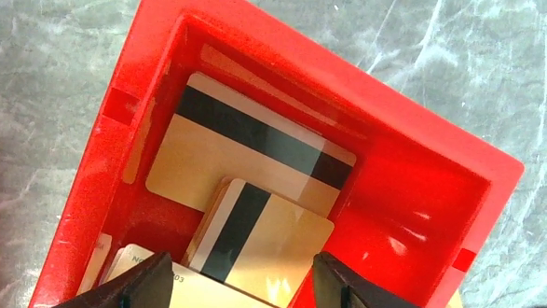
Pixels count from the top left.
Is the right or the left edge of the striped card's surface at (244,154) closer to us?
Left
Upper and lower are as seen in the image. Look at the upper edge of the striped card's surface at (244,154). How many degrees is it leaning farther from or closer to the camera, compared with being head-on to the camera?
5 degrees closer
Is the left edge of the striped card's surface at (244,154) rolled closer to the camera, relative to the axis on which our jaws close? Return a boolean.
True
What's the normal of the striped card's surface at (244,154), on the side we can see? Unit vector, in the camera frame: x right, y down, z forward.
(0.24, 0.09, -0.97)
